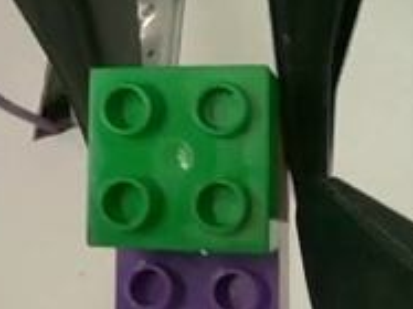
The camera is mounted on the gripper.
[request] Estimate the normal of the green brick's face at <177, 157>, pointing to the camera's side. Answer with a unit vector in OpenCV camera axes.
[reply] [-0.15, -0.06, -0.99]
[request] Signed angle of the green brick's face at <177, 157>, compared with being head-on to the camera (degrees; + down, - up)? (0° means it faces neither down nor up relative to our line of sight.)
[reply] -3
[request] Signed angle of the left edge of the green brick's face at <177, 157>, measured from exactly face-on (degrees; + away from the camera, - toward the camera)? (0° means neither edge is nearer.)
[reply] 10
